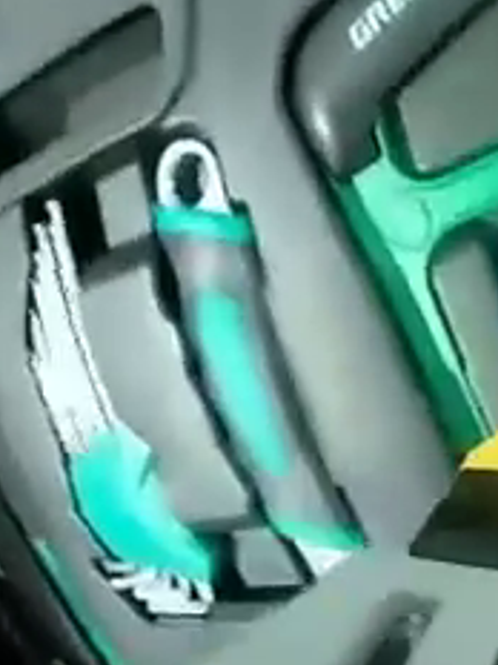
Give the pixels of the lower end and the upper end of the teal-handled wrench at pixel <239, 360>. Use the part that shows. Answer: <333, 568> and <184, 137>
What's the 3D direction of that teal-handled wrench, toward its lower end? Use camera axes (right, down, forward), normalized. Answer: (0.29, 0.96, 0.03)
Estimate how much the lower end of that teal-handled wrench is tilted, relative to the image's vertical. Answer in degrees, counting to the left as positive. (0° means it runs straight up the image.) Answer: -19
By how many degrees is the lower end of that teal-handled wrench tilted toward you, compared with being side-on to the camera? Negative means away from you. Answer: -5
